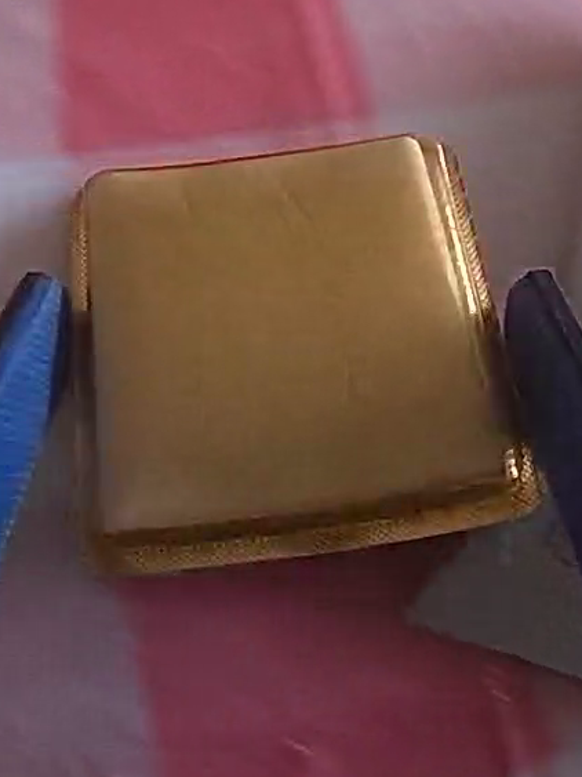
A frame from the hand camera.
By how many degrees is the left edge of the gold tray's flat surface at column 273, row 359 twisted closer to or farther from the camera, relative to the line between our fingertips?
farther from the camera by 5°
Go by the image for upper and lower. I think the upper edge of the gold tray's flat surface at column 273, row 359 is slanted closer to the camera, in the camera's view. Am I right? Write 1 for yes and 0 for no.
0
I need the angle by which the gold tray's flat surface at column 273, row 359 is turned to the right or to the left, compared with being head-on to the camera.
to the left by 6°
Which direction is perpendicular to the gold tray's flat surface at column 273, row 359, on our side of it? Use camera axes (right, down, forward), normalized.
x=-0.08, y=-0.27, z=-0.96
